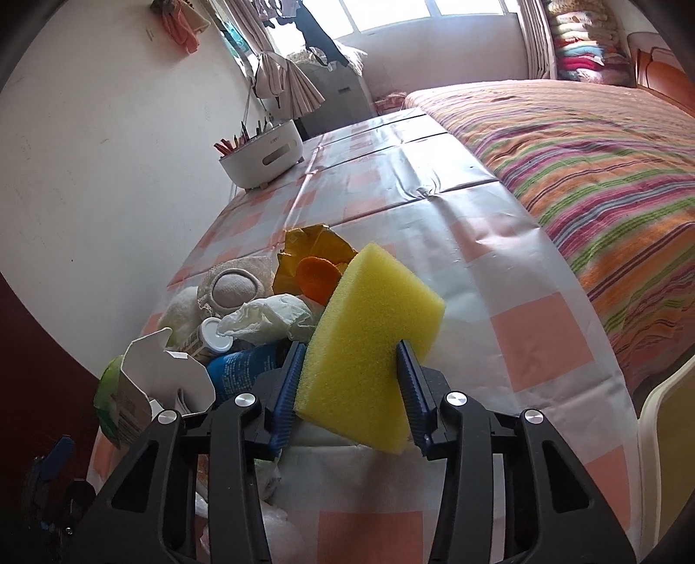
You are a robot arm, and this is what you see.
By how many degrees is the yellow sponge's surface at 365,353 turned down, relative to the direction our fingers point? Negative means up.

-31

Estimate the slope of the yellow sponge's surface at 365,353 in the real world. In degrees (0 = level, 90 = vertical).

53°

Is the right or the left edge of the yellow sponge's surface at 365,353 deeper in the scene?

the right edge

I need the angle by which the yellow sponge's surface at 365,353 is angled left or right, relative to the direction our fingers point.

25° right

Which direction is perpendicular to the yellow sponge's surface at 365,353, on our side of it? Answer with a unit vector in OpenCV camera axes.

[0.37, -0.26, -0.89]

